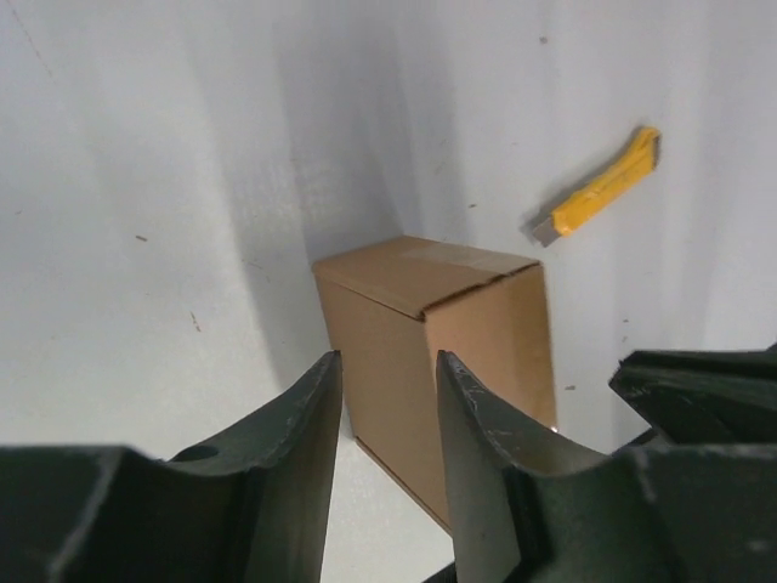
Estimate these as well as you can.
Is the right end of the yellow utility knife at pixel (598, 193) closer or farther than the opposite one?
Farther.

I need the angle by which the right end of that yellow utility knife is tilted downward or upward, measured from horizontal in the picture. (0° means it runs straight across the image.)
Up by 39°.

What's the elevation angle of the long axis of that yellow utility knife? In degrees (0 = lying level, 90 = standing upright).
1°.

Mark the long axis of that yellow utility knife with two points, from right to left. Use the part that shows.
(665, 138) and (539, 241)

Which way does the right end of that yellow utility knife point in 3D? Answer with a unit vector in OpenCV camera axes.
[0.76, -0.56, 0.33]

